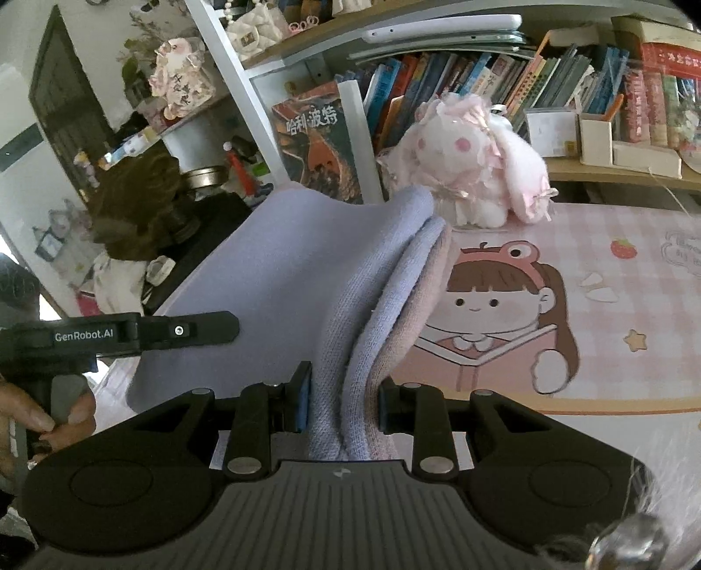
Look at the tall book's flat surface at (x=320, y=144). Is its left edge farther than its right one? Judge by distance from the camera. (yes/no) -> Yes
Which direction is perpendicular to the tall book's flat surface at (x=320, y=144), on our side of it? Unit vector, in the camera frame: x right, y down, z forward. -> [-0.64, 0.46, -0.61]
